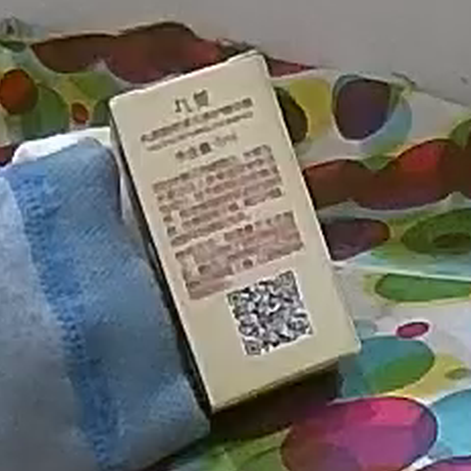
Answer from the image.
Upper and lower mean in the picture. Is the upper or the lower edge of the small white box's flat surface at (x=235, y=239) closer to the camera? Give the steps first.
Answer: Normal (right, down, forward): (0.11, -0.19, -0.98)
Result: The lower edge
